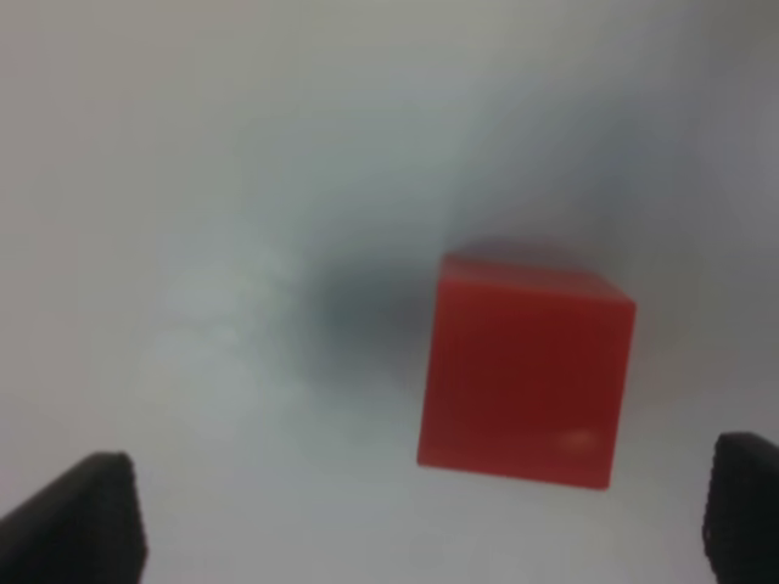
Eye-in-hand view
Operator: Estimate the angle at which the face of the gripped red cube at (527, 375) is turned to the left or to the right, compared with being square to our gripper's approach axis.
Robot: 8 degrees to the left
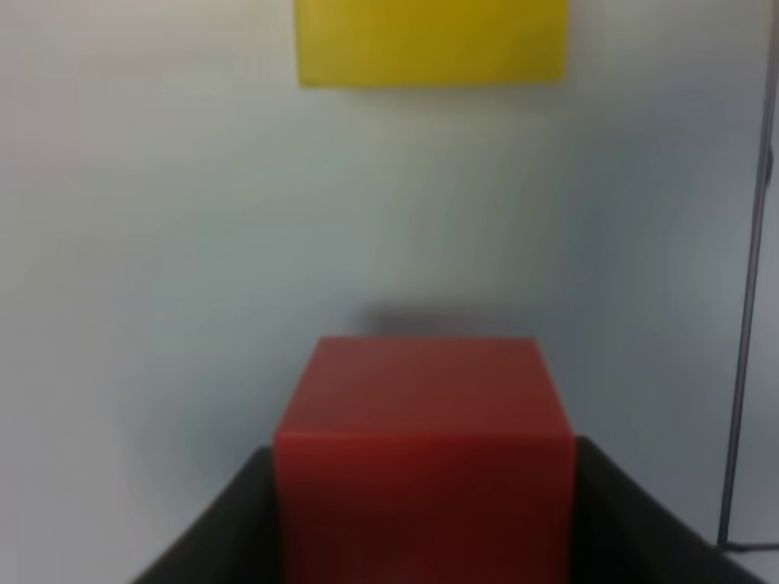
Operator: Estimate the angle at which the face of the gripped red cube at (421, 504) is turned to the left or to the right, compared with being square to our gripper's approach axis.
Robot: 3 degrees to the left
